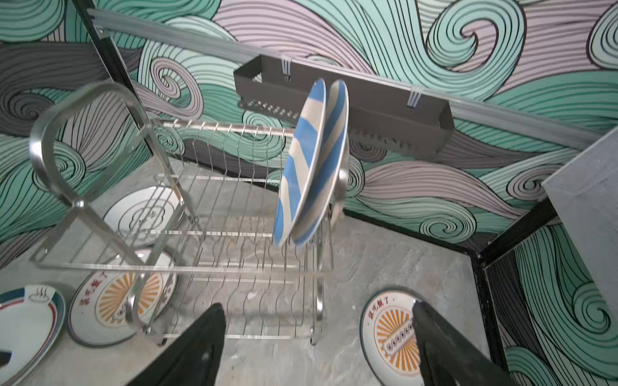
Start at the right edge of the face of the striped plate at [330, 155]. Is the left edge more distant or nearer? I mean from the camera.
more distant

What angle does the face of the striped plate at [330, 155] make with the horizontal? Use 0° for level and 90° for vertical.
69°

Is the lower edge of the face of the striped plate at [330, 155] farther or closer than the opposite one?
closer

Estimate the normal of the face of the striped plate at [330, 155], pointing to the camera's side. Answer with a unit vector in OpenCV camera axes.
(-0.90, -0.28, -0.32)

